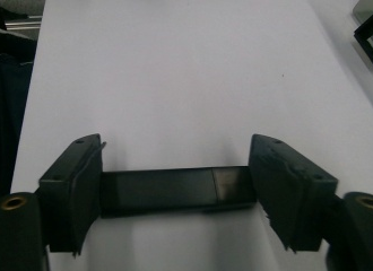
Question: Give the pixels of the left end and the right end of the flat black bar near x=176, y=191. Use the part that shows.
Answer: x=101, y=195 and x=254, y=186

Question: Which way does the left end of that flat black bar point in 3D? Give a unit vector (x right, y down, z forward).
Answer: [-0.98, 0.04, -0.20]

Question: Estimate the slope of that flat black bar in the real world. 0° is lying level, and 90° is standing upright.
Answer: 3°

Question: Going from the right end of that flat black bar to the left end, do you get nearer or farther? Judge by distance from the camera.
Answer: nearer

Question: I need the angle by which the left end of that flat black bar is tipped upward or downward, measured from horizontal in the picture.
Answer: 3° downward

